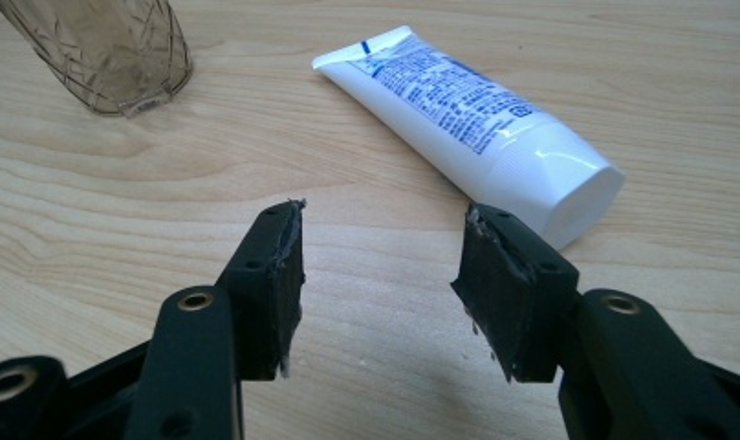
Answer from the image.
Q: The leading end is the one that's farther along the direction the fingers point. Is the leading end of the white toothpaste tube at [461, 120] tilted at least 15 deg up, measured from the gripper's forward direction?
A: yes
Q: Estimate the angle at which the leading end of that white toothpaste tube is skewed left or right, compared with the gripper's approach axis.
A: left by 28 deg
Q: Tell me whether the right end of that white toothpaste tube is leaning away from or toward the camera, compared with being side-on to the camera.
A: toward
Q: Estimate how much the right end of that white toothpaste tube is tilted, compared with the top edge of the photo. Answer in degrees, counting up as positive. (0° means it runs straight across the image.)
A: -34
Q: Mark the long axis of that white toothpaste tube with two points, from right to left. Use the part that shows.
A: [600, 216] and [330, 31]
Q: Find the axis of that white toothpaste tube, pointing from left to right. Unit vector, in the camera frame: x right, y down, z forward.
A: (0.48, 0.60, -0.65)
